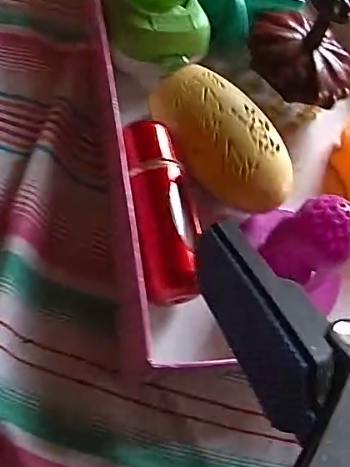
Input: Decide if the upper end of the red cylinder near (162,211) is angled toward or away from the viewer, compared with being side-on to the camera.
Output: away
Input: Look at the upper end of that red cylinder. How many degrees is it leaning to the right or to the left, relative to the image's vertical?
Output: 8° left
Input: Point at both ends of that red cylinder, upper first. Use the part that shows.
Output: (147,118) and (173,303)
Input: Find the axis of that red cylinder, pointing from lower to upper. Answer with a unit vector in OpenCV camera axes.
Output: (-0.15, -0.92, 0.35)
